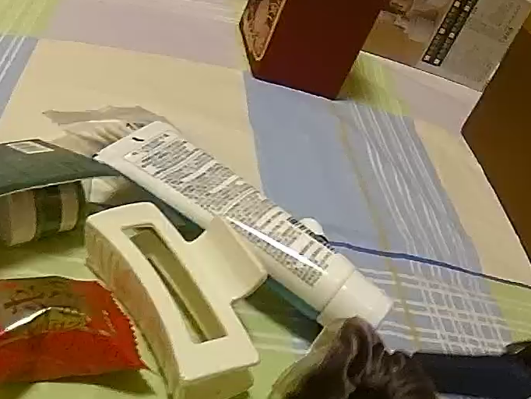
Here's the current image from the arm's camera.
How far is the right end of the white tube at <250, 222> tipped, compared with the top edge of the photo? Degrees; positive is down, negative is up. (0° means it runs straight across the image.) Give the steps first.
Ends: right <377, 326>; left <117, 125>
Result: 38
